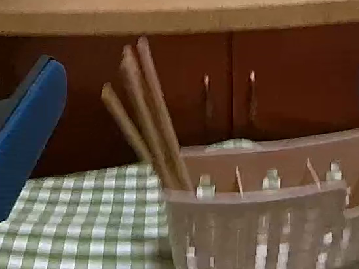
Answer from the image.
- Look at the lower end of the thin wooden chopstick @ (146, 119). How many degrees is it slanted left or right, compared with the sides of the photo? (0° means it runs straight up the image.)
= right by 18 deg
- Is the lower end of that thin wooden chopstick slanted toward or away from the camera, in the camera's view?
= away from the camera
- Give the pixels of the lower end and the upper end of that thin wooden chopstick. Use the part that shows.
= (171, 192) and (123, 46)
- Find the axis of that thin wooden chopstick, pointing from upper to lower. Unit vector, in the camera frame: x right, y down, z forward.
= x=0.22, y=0.80, z=0.55
